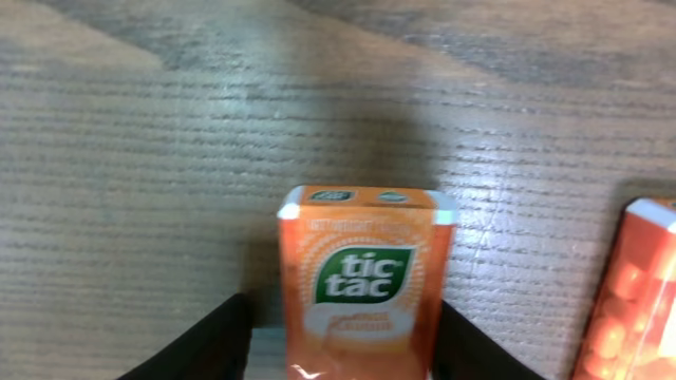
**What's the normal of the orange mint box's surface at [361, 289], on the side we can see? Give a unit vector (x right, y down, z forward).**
[-0.01, 0.26, -0.97]

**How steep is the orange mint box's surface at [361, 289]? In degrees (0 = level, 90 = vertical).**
2°

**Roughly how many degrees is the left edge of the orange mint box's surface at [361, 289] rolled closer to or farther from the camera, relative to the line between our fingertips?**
2° closer

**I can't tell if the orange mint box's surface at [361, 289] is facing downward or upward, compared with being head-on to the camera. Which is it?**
down

